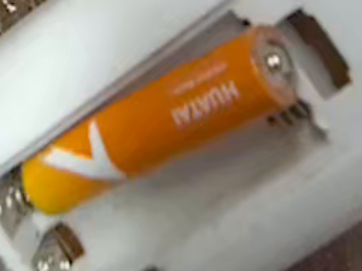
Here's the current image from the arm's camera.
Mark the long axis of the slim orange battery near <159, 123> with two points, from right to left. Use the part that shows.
<289, 52> and <26, 196>
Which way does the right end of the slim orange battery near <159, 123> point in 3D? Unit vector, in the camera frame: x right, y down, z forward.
[0.81, -0.40, -0.43]
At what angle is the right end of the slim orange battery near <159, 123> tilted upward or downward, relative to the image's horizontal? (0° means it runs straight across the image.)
29 degrees up
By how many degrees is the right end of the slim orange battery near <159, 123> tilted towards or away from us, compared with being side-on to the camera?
27 degrees towards
